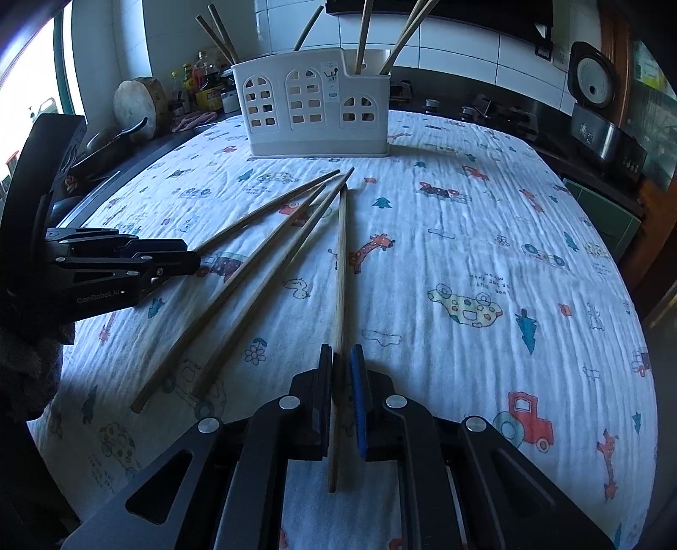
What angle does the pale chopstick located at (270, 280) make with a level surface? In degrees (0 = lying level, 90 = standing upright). 2°
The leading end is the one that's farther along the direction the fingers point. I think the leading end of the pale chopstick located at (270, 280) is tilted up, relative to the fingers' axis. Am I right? yes
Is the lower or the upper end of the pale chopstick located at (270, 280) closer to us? lower
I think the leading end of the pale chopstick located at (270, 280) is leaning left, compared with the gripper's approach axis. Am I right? no
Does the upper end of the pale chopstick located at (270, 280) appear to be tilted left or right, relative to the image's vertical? right
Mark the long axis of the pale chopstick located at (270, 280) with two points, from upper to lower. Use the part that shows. (354, 168) and (196, 397)
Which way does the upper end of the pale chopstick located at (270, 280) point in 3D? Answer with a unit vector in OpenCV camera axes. [0.37, -0.71, 0.59]
